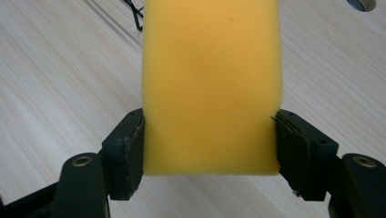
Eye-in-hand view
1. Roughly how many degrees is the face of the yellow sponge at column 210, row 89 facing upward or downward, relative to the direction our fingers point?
Up by 21 degrees
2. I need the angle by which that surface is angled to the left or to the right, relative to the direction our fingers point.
Left by 1 degree
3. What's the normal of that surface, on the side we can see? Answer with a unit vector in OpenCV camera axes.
(0.00, -0.06, -1.00)
